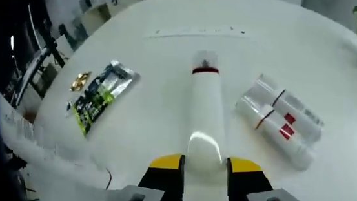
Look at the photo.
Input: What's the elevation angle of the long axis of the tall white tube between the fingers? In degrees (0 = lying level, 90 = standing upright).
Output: 0°
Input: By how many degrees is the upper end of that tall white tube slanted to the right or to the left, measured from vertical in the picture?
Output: left by 1°
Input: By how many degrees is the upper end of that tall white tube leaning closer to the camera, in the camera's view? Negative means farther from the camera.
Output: -37
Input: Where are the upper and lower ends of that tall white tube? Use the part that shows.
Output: 206,51 and 208,172
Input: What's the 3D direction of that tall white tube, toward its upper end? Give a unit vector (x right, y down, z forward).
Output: x=0.11, y=-0.83, z=0.55
